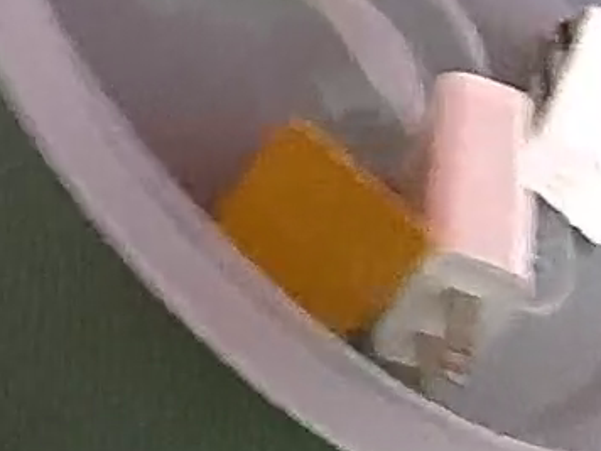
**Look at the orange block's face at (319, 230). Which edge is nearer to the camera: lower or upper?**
upper

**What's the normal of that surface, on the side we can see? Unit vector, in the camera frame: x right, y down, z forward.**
x=-0.35, y=0.49, z=-0.80

